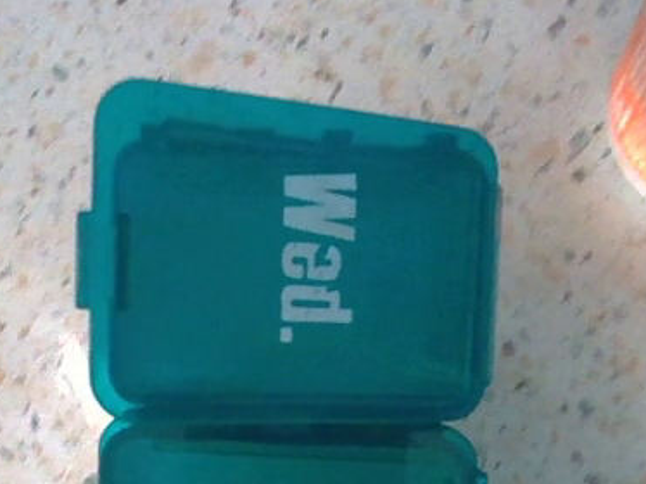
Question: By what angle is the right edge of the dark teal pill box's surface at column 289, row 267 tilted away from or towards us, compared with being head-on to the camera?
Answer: away by 1°

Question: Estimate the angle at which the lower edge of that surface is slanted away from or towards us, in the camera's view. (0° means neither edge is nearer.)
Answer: towards by 7°

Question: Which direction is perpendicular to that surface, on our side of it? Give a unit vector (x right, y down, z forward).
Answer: x=0.07, y=-0.15, z=-0.99

